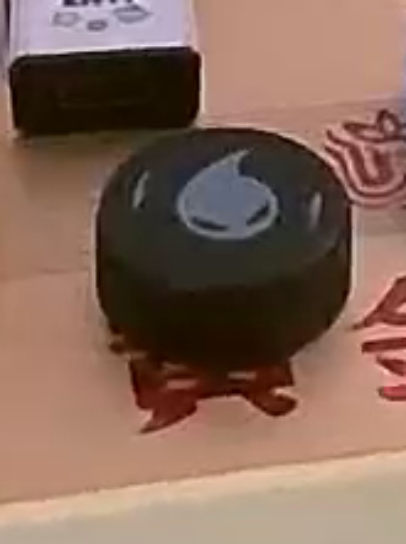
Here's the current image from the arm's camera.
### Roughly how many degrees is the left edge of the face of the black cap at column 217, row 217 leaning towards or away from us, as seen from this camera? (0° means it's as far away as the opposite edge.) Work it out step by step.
Normal (right, down, forward): [-0.02, -0.68, -0.73]
Result: away by 1°

